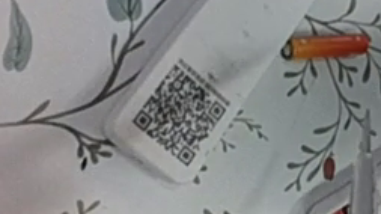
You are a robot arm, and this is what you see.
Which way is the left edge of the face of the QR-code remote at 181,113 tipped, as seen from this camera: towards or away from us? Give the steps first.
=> Normal (right, down, forward): [0.37, -0.04, -0.93]
Result: towards
